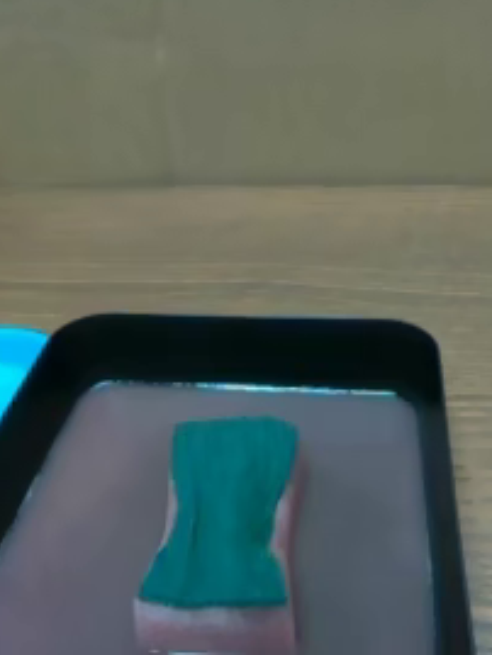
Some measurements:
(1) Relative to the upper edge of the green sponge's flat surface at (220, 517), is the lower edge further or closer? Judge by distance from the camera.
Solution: Closer.
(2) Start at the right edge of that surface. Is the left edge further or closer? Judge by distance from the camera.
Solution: Further.
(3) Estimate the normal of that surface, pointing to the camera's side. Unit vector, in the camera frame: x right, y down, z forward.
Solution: x=-0.09, y=-0.81, z=-0.58
